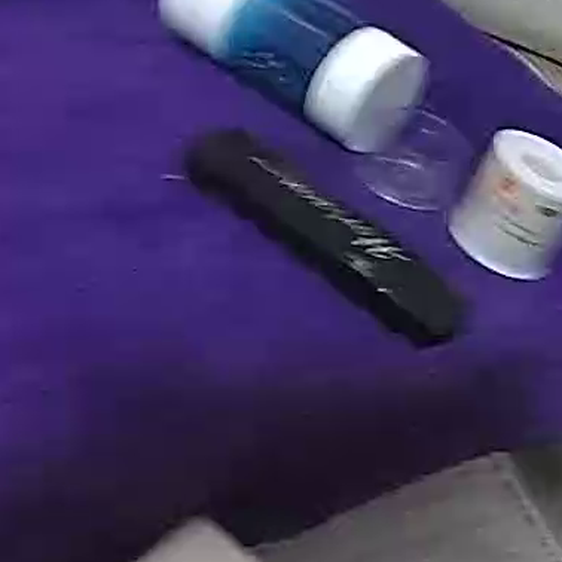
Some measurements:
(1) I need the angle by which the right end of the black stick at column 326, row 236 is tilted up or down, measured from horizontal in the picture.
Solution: down by 38 degrees
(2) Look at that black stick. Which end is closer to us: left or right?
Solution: the right end
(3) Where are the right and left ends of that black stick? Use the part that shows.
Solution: column 454, row 339 and column 194, row 139
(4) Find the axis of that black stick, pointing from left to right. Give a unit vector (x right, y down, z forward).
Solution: [0.74, 0.60, -0.31]
